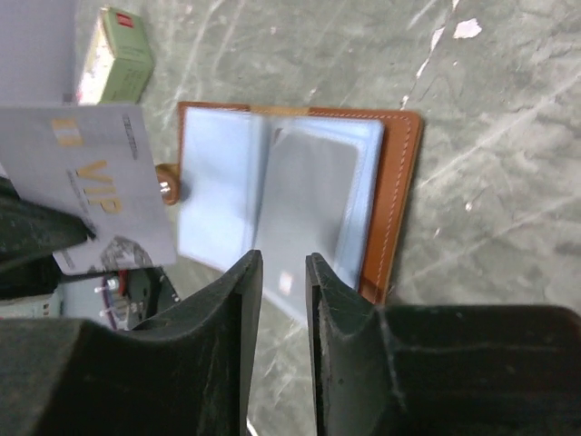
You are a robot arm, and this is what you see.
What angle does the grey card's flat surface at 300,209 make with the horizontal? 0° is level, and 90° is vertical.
3°.
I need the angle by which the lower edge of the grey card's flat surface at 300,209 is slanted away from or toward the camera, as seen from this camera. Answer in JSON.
{"direction": "away", "degrees": 7}
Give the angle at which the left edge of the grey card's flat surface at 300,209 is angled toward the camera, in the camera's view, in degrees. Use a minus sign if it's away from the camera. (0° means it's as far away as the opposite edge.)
-43
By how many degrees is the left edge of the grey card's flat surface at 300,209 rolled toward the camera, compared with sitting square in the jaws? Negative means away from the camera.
-43
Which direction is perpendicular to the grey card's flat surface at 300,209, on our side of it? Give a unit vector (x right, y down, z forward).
x=-0.70, y=0.10, z=-0.71
